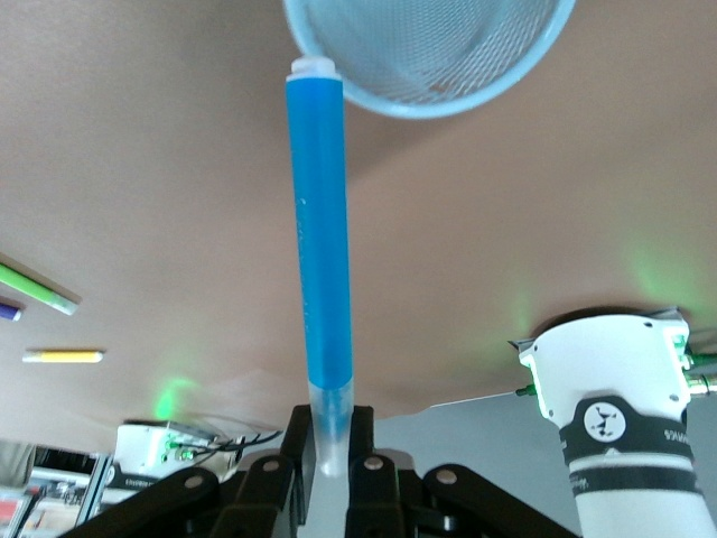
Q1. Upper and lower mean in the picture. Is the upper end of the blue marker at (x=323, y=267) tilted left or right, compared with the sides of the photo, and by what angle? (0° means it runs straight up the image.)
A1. left by 4°

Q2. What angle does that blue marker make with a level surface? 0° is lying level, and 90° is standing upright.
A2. 36°

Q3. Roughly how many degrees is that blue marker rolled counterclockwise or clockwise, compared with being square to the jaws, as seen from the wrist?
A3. counterclockwise by 1°

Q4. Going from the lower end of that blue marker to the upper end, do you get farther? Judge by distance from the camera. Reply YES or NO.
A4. NO

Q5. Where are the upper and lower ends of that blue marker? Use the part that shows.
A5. (x=311, y=57) and (x=337, y=474)

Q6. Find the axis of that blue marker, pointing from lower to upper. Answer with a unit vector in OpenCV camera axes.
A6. x=-0.03, y=-0.94, z=-0.35

